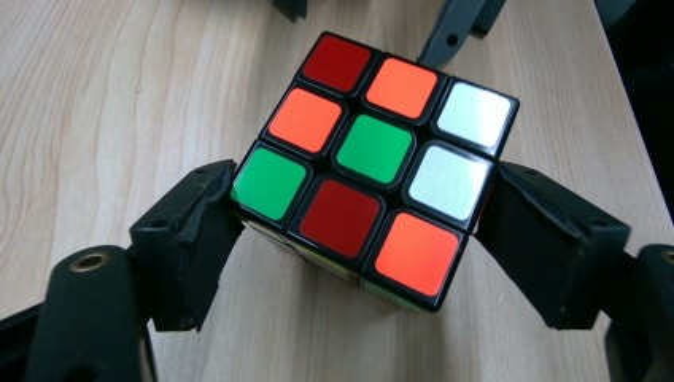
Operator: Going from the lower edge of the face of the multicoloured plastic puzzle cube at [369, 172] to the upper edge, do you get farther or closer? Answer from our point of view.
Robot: Farther
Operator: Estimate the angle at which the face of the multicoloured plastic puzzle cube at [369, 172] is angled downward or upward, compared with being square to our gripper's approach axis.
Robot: 36 deg up
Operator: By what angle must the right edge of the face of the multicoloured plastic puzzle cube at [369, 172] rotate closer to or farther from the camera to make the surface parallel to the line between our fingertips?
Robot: Turn it 4 deg farther from the camera
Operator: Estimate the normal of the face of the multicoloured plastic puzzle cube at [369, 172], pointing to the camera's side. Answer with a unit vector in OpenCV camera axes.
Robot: (-0.07, -0.32, -0.94)
